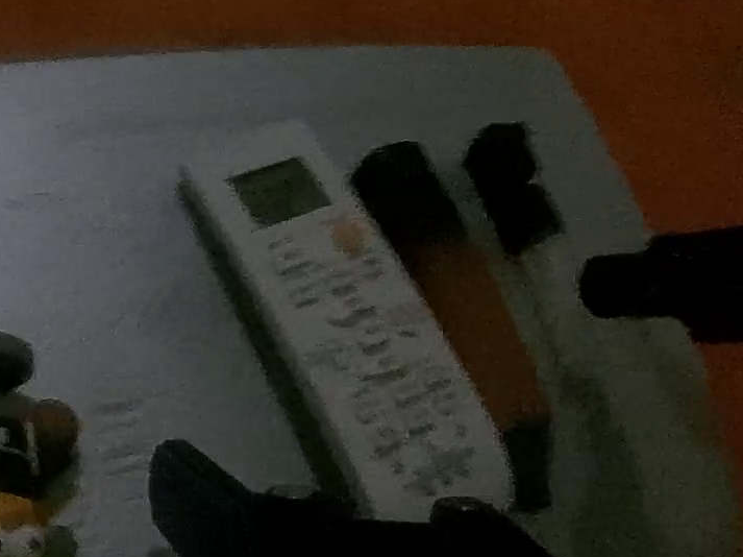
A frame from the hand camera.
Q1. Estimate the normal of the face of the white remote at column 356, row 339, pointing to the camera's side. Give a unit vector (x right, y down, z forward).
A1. x=0.41, y=-0.47, z=-0.78

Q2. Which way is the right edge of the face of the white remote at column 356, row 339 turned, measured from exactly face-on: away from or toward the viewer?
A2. Away from the viewer.

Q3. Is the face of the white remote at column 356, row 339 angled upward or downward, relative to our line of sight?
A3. Upward.

